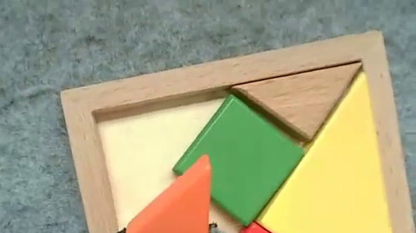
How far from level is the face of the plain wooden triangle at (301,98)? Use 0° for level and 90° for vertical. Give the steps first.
Normal (right, down, forward): x=0.15, y=-0.18, z=-0.97
Up: x=0.16, y=-0.16, z=-0.97
Result: 1°
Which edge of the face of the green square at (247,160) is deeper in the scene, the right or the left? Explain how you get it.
Normal (right, down, forward): x=0.15, y=-0.18, z=-0.97
Result: The right edge
